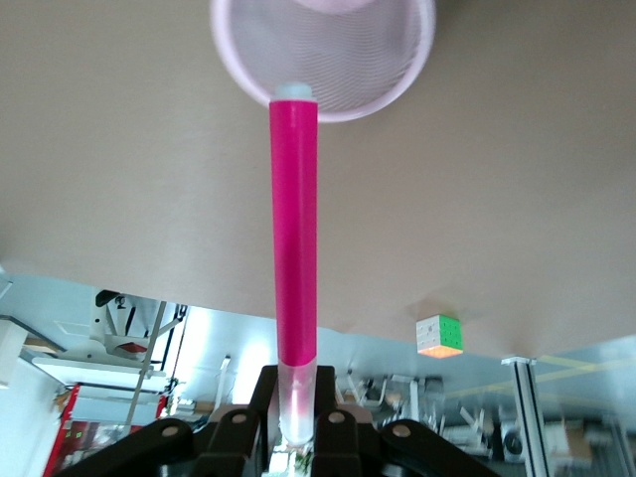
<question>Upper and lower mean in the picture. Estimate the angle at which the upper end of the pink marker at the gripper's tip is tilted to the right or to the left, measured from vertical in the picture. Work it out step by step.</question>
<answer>Ends: upper <294, 83>; lower <297, 444>
Result: 0 degrees</answer>
